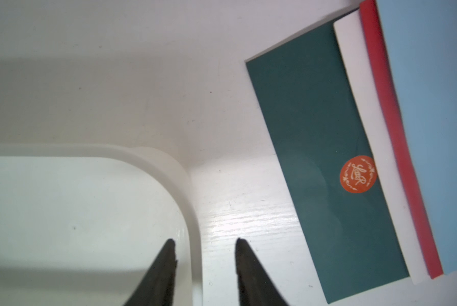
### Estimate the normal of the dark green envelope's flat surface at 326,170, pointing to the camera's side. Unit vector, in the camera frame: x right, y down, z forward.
x=0.07, y=0.18, z=-0.98

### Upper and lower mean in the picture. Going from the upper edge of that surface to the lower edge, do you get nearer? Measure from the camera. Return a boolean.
False

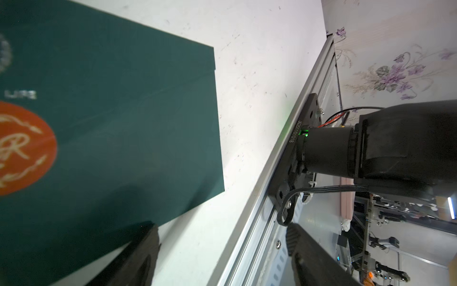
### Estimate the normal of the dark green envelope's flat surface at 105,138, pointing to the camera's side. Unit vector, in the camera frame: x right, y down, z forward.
x=0.73, y=0.05, z=-0.68

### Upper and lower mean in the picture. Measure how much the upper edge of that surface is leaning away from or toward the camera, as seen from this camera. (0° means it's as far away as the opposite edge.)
2 degrees toward

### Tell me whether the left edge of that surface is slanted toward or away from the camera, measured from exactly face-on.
Toward

